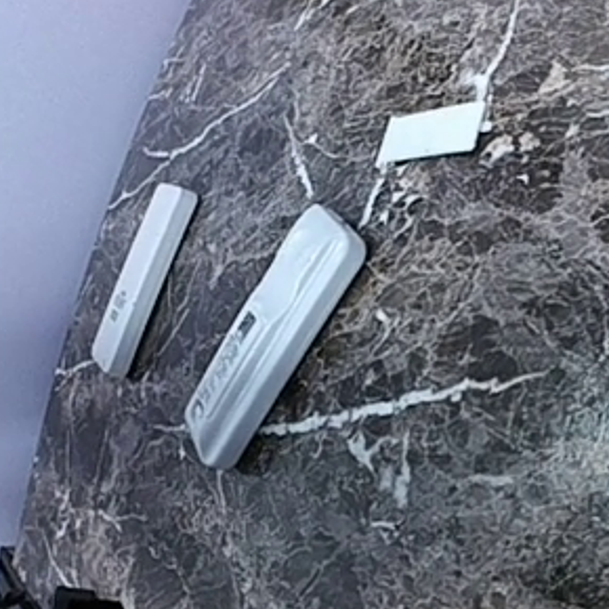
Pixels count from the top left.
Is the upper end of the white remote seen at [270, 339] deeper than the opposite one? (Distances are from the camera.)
No

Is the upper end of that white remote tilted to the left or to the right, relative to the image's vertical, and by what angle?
To the right by 32 degrees

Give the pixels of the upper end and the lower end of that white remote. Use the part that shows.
[346, 221] and [197, 459]

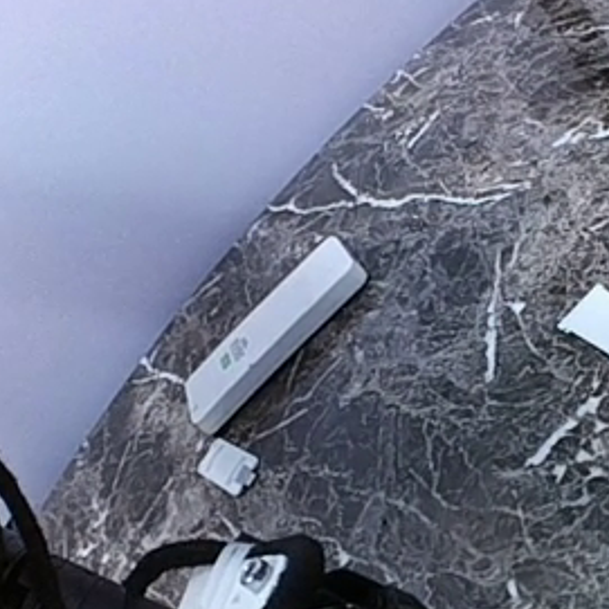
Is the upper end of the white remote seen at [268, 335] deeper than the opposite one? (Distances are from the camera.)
No

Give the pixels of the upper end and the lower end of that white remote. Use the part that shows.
[351, 255] and [189, 418]

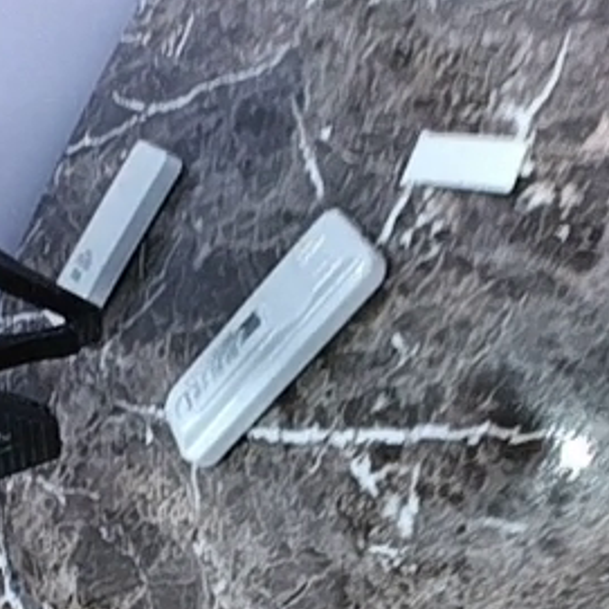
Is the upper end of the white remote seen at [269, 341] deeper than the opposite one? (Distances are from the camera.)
No

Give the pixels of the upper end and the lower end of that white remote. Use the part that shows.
[366, 235] and [173, 447]

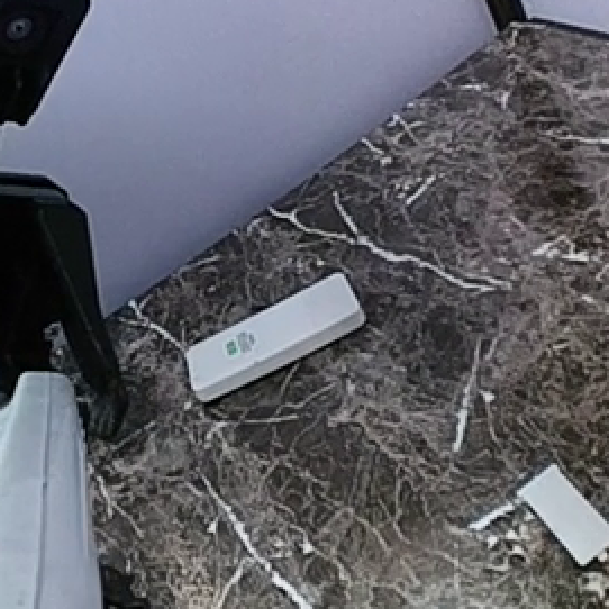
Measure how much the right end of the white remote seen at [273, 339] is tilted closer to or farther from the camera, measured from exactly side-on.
Closer to the camera by 7 degrees

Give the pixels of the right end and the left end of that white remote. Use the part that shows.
[357, 300] and [188, 375]

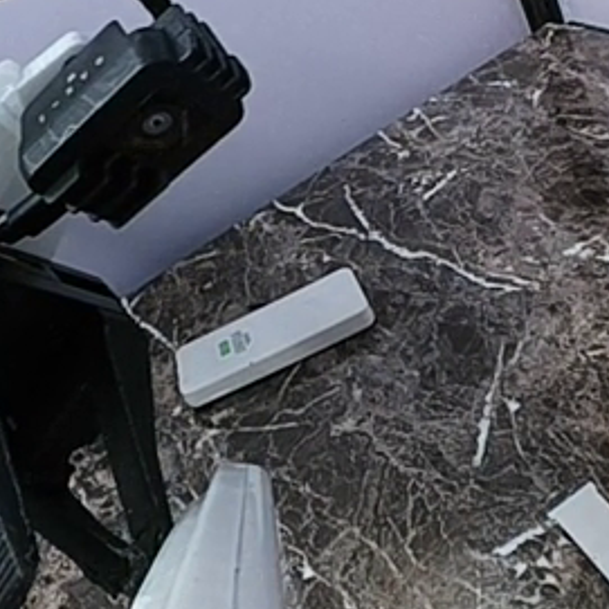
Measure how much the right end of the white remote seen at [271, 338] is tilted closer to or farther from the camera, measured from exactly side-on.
Closer to the camera by 6 degrees

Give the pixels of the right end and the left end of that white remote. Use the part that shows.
[364, 293] and [177, 382]

